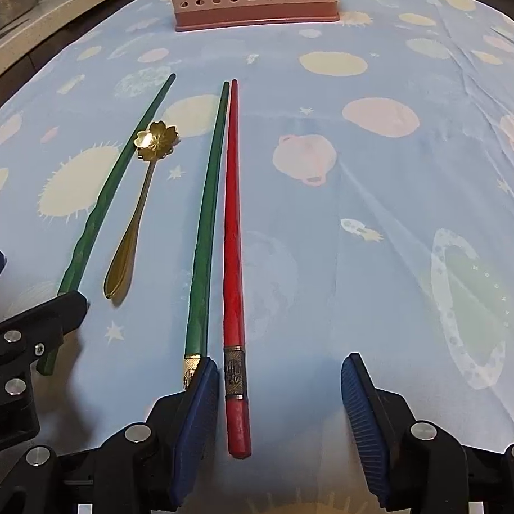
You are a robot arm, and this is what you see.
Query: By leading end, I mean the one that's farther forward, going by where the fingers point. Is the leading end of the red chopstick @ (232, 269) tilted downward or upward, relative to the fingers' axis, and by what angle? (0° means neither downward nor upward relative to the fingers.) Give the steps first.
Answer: Ends: upper (234, 79); lower (240, 458)
Axis, lower to upper (right, down, forward): [-0.05, -0.83, 0.56]
Fingers: [0.06, -0.19, 0.98]
Result: up by 45 deg
